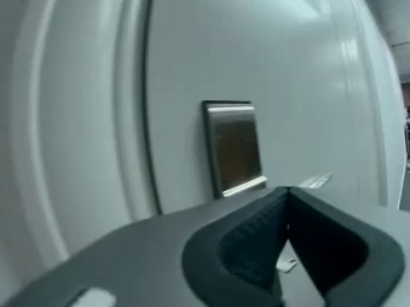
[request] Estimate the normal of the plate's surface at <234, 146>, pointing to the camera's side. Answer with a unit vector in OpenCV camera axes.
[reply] (0.44, 0.02, -0.90)
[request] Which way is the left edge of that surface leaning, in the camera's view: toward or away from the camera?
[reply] Toward
